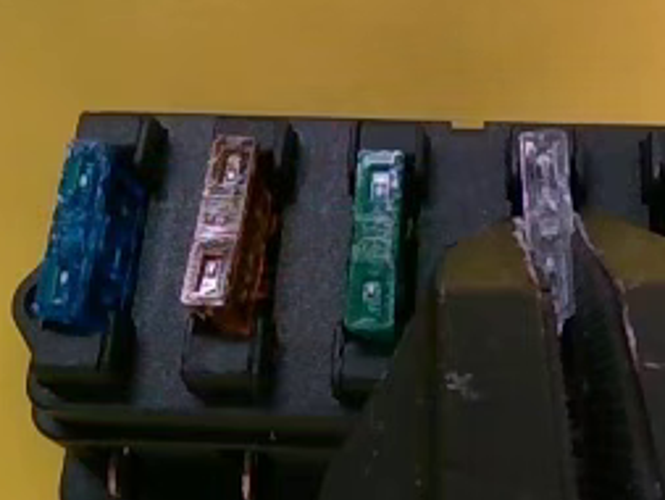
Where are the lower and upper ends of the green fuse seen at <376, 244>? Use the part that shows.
<369, 339> and <383, 150>
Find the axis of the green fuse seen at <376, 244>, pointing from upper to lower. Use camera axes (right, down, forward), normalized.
(-0.09, 0.92, -0.38)
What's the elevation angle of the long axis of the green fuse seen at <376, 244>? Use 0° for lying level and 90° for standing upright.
3 degrees.
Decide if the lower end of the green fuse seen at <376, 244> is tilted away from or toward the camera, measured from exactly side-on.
Toward the camera.
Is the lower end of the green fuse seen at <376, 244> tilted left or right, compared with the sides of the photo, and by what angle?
4 degrees left.
